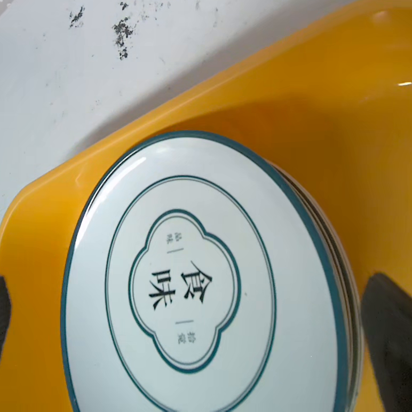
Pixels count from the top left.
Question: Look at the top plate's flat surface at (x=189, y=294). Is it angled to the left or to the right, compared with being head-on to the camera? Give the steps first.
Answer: Normal (right, down, forward): x=-0.51, y=-0.04, z=-0.86
Result: To the left.

